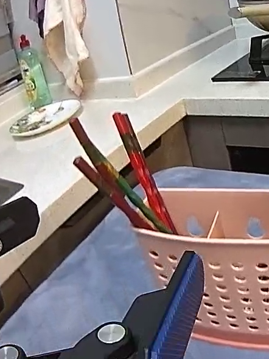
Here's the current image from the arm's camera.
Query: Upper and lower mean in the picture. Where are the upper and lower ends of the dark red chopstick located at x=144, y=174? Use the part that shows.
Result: x=118, y=111 and x=172, y=235
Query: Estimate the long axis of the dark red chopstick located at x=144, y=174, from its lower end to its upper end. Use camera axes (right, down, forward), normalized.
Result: (-0.41, -0.91, -0.01)
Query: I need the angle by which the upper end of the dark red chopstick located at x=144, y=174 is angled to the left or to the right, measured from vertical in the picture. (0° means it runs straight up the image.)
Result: To the left by 24 degrees
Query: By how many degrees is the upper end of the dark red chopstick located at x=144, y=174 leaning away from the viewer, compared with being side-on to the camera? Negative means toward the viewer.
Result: -1
